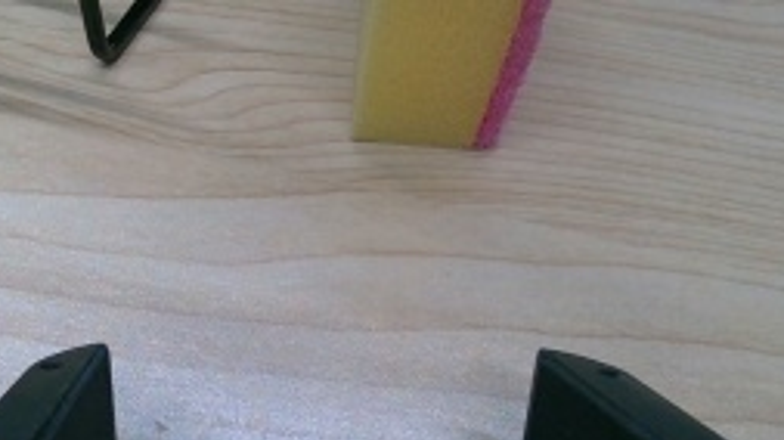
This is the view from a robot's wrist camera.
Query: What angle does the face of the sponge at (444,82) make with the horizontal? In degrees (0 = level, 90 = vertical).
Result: 90°.
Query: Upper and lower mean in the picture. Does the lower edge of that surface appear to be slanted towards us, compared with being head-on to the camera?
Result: No.
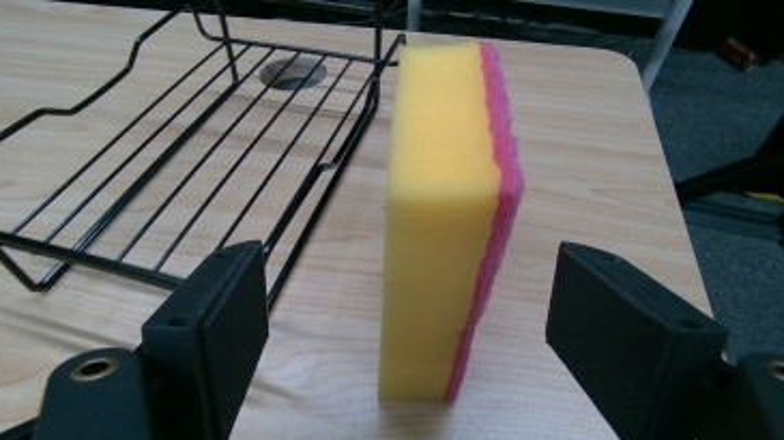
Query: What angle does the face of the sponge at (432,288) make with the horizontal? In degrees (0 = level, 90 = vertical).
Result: 90°.
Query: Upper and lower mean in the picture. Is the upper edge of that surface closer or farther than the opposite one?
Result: Closer.
